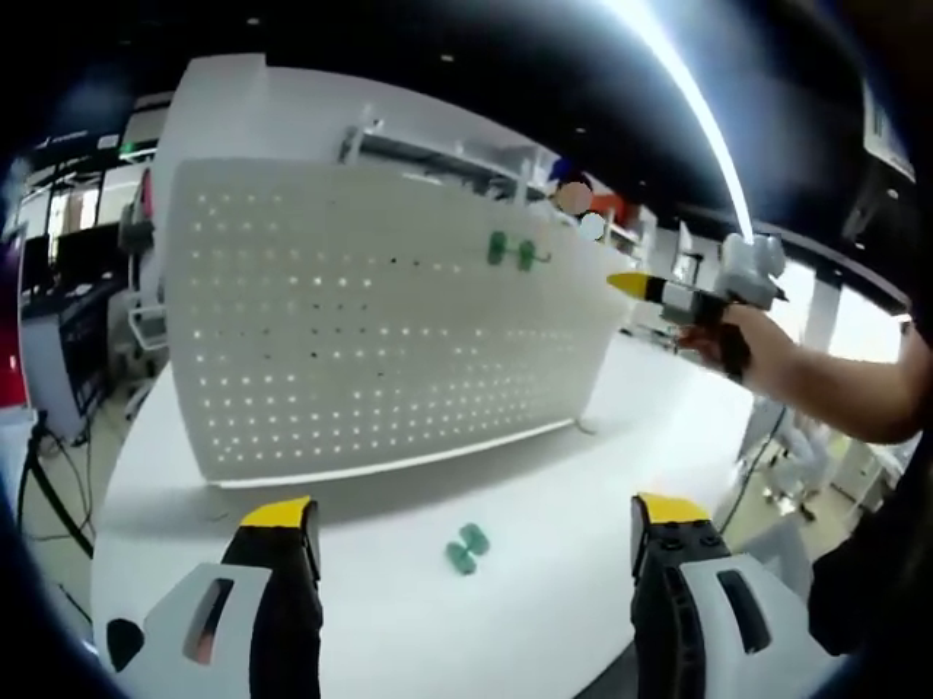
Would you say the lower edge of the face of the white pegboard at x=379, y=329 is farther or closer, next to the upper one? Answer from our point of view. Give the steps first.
Normal (right, down, forward): [0.53, 0.38, -0.76]
Result: Farther.
